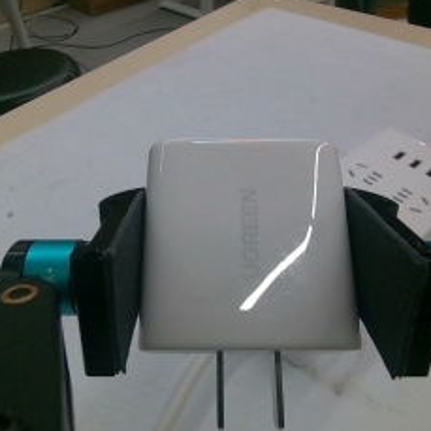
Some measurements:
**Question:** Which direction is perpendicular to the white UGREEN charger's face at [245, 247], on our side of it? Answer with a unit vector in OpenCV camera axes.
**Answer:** x=-0.01, y=-0.30, z=-0.95

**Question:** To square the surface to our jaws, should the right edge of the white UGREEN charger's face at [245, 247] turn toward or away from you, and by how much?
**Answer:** Turn it 2° away from me.

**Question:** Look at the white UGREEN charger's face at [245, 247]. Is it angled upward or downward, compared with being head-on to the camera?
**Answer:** Upward.

